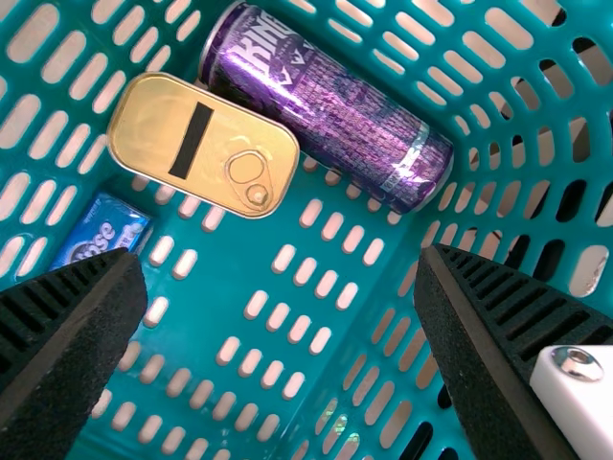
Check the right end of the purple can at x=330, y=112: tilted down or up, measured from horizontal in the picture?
down
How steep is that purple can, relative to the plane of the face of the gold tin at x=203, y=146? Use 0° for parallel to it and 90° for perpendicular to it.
1°
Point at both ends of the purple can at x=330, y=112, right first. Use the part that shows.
x=437, y=191 and x=214, y=27
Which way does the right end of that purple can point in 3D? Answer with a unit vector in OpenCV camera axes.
x=0.82, y=0.55, z=0.15
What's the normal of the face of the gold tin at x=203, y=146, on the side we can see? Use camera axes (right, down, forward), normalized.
x=0.12, y=0.07, z=-0.99
